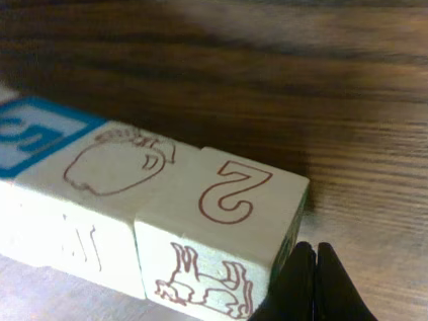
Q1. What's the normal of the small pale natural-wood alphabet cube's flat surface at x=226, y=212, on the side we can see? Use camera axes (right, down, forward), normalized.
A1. [-0.05, -0.72, -0.69]

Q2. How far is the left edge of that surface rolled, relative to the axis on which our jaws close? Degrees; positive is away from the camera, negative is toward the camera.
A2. -8

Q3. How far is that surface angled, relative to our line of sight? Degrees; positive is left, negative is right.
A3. 3

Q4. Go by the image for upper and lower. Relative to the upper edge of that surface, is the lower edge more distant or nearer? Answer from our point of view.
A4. Nearer.

